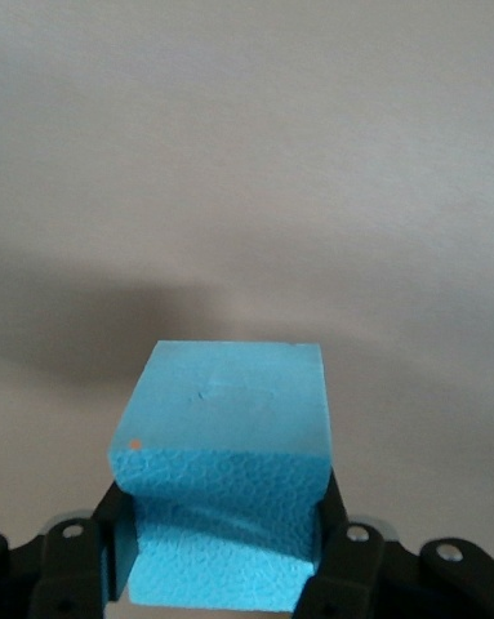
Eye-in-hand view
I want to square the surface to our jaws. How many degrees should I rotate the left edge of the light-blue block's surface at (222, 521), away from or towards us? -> Turn it towards us by 2 deg.
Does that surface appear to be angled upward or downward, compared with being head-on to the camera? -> Downward.
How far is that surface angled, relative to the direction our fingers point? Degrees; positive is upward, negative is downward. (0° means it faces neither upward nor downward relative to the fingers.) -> -17
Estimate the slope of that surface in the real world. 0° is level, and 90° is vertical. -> 10 deg.
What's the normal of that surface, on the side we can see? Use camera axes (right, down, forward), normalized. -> [-0.06, 0.37, -0.93]
